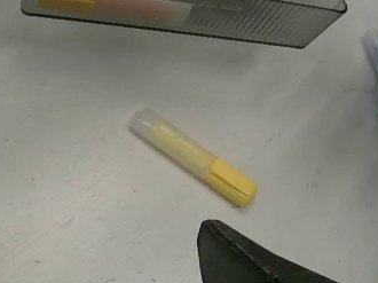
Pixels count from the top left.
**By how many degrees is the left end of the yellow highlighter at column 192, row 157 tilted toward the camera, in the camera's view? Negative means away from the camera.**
2

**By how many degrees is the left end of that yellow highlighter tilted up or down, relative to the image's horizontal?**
Up by 36 degrees

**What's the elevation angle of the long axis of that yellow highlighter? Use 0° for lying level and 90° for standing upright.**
4 degrees

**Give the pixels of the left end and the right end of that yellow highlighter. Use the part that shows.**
column 133, row 115 and column 253, row 200

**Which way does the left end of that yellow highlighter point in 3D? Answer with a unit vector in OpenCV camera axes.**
[-0.81, -0.59, -0.01]

